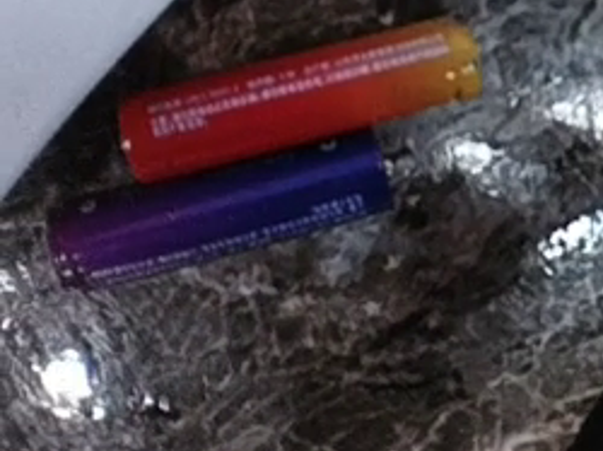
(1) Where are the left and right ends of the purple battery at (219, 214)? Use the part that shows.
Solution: (53, 261) and (384, 165)
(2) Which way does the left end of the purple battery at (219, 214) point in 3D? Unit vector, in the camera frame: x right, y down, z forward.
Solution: [-0.95, 0.31, 0.06]
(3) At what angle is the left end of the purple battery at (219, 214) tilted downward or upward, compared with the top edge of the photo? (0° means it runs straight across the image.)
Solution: 16° down
